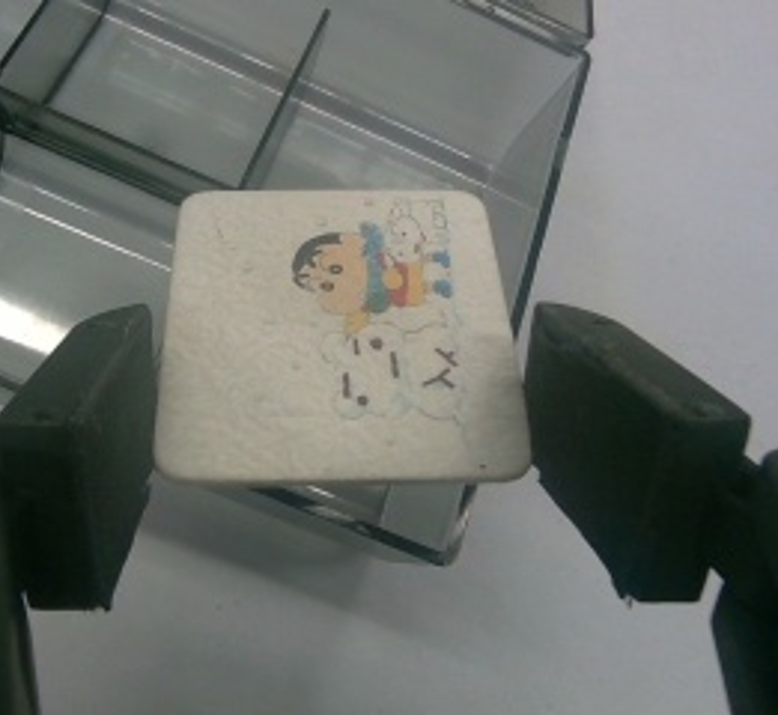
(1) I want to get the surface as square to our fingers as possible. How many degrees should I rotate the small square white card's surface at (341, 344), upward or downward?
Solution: turn it 44° down
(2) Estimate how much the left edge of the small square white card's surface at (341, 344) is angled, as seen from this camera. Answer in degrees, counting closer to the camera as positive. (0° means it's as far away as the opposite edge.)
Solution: 5
